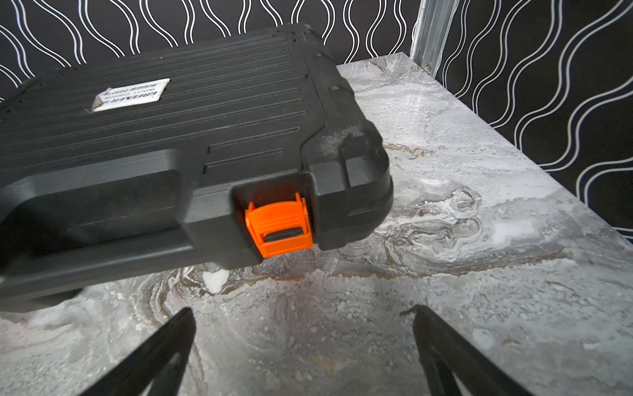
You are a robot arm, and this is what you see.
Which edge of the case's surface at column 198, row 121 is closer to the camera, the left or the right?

right

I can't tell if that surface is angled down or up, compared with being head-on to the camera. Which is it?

up

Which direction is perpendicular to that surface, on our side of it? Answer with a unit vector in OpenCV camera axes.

[-0.08, -0.63, -0.78]

